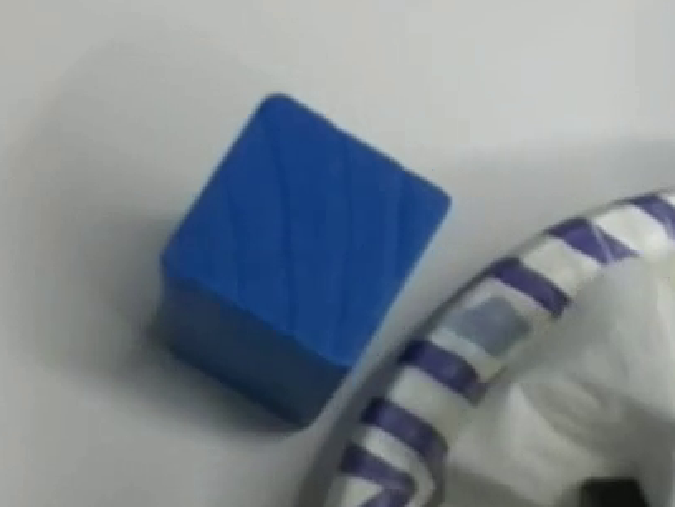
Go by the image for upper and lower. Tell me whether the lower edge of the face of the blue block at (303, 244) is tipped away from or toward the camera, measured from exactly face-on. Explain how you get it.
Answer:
Normal (right, down, forward): x=0.18, y=-0.21, z=-0.96
Result: Toward
